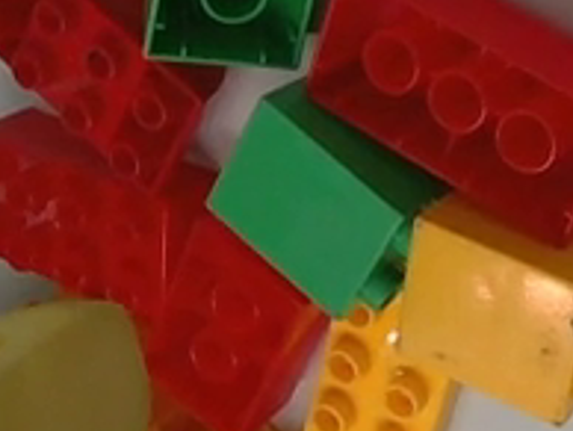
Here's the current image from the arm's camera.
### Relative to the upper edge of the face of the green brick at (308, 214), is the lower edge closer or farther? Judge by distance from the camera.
farther

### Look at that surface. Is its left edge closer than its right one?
no

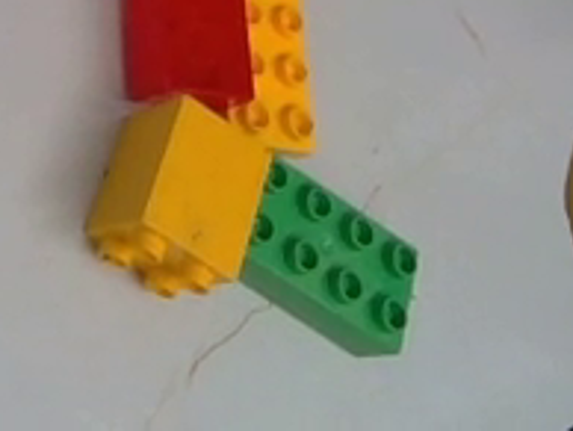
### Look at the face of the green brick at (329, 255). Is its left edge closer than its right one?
yes

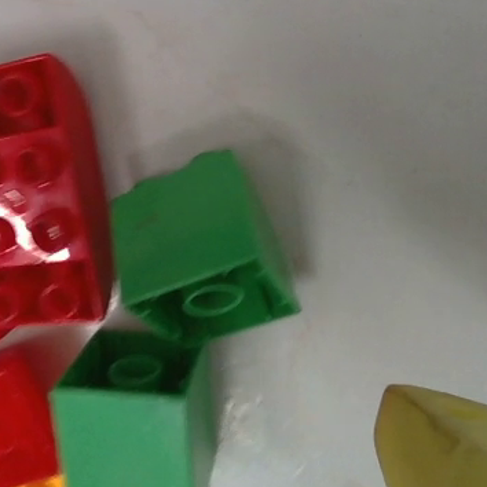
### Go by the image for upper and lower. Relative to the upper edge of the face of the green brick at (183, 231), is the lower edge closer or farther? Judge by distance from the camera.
closer

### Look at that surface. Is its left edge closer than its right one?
no

